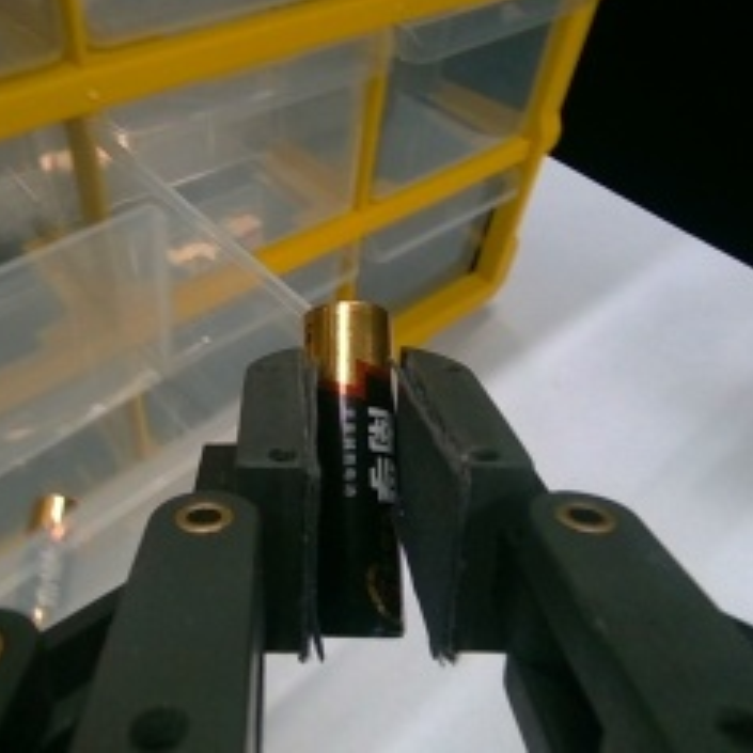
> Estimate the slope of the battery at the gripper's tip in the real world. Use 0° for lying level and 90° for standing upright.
21°.
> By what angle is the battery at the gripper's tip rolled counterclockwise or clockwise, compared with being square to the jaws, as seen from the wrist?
0°.
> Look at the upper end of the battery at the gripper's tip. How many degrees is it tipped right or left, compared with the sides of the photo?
2° left.
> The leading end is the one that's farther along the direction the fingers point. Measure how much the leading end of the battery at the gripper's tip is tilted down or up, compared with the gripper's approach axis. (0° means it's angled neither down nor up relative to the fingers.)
50° up.
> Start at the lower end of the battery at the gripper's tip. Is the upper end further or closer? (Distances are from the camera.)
Further.
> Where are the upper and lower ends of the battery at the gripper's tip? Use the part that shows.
(350, 302) and (361, 636)
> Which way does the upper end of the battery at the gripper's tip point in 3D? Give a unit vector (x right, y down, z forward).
x=-0.04, y=-0.94, z=0.35
